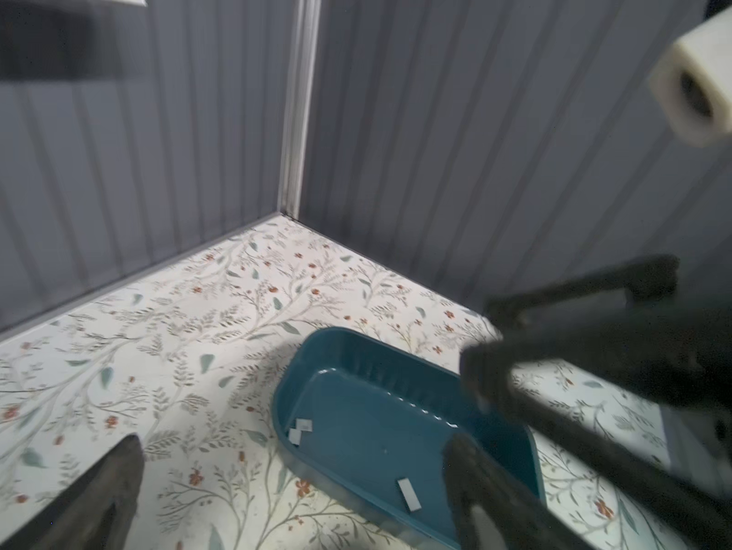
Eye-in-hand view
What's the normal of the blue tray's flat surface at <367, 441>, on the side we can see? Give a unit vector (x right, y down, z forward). (0.24, -0.79, -0.57)
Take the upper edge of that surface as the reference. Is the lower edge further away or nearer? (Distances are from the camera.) nearer
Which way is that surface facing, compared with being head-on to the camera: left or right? right
